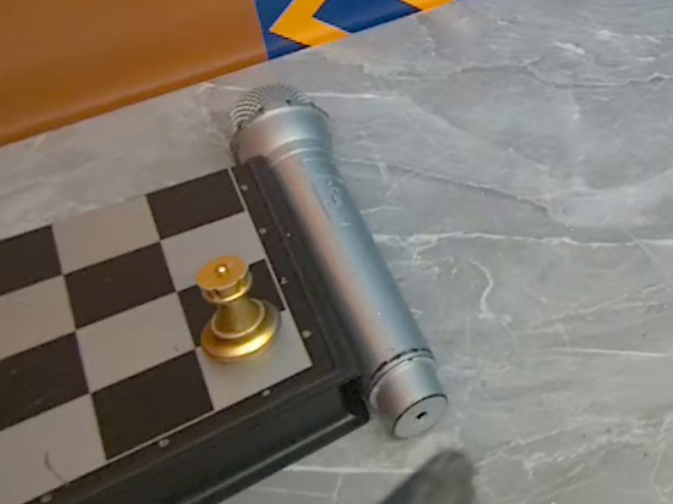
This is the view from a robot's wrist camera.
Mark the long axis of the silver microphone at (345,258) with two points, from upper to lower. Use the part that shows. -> (257,86) and (431,426)
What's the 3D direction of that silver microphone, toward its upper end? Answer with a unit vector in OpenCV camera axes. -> [-0.35, -0.69, 0.63]
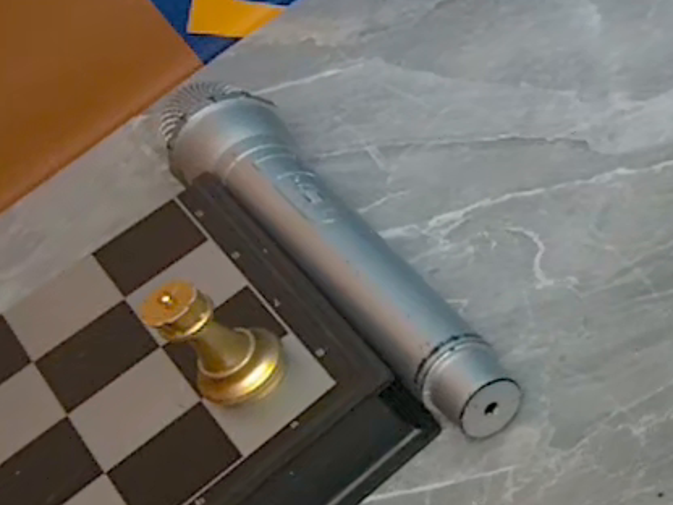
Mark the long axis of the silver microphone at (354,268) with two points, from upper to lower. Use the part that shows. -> (182,88) and (505,426)
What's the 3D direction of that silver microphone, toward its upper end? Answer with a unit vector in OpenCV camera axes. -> [-0.44, -0.51, 0.74]
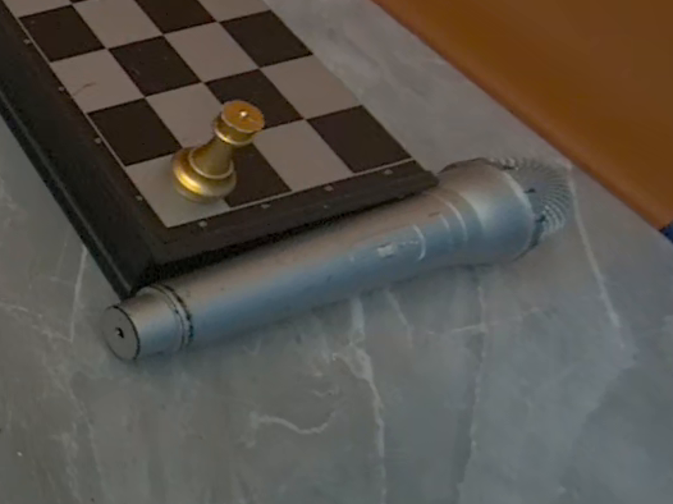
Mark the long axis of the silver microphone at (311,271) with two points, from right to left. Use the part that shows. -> (573,182) and (106,340)
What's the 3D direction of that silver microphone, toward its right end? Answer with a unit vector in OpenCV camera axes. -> [0.70, -0.29, 0.66]
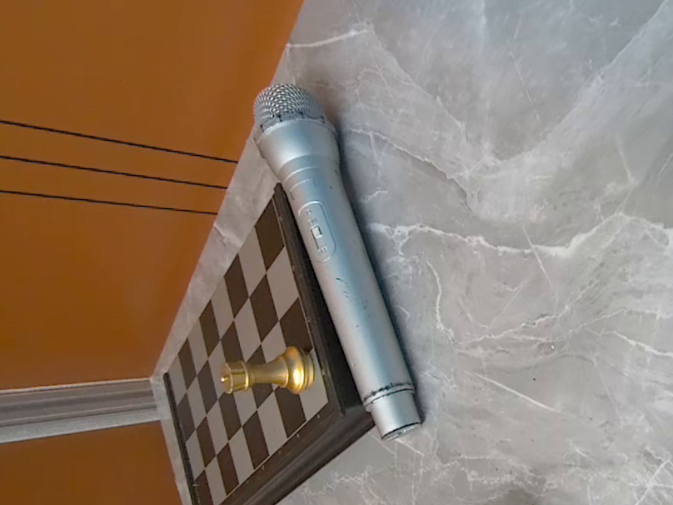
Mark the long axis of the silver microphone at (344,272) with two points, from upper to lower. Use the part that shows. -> (273,84) and (404,432)
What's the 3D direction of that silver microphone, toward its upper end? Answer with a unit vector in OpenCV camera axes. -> [-0.28, -0.85, 0.44]
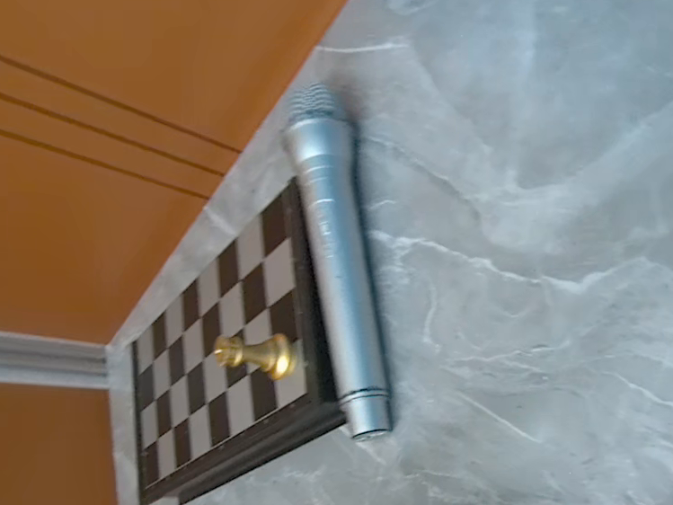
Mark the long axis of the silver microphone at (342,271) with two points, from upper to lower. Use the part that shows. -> (310,84) and (370,436)
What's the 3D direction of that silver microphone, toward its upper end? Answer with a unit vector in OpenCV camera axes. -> [-0.13, -0.89, 0.44]
